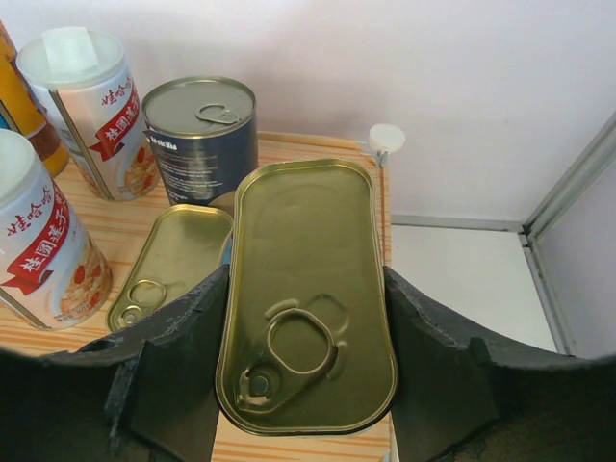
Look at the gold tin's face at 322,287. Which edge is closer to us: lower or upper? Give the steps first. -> Normal (right, down, forward): [-0.11, -0.54, -0.83]
Result: The lower edge.
